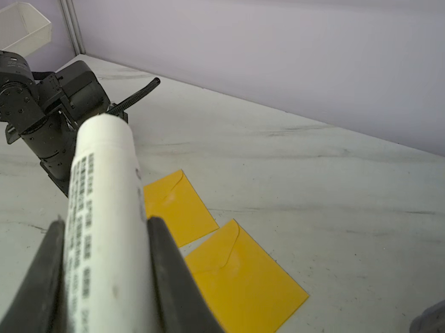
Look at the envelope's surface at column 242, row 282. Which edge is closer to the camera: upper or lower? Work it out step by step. Normal (right, down, forward): [0.02, -0.66, -0.76]
Result: Lower
